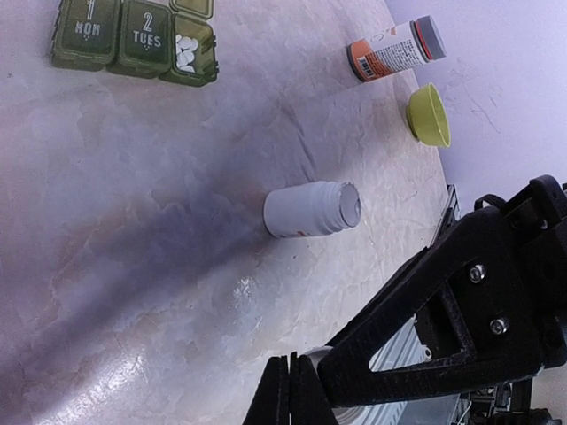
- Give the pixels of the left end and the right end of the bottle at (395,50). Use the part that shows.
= (351,68) and (439,34)
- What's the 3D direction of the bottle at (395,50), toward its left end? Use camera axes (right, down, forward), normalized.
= x=-0.73, y=0.14, z=0.67
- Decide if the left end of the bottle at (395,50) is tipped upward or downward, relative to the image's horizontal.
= down
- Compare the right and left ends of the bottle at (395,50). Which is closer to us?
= right
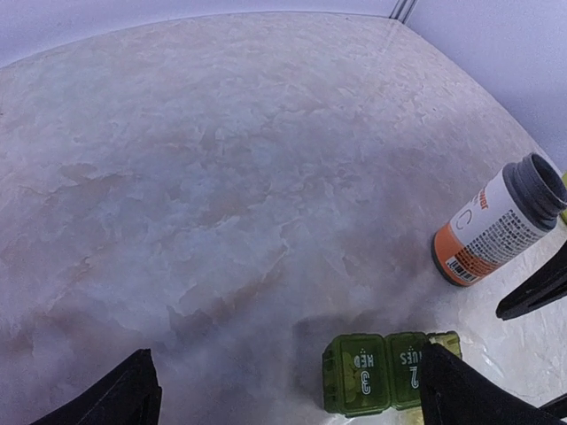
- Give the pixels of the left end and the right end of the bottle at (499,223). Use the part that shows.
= (439,270) and (556,172)
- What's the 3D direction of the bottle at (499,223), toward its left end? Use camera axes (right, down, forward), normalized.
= x=-0.30, y=0.58, z=0.76
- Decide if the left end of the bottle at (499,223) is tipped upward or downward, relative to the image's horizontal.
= down
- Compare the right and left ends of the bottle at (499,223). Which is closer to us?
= right
